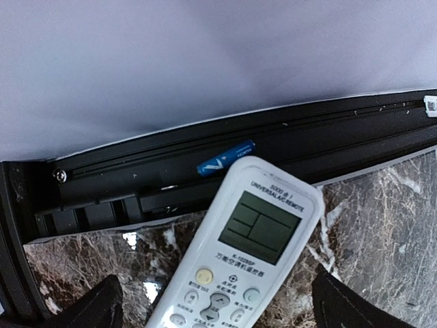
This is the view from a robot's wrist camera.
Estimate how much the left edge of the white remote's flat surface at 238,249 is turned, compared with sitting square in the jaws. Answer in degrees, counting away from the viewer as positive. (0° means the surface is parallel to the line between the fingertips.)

-2

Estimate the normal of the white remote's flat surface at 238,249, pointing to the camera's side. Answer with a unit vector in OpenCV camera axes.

(0.05, 0.00, -1.00)

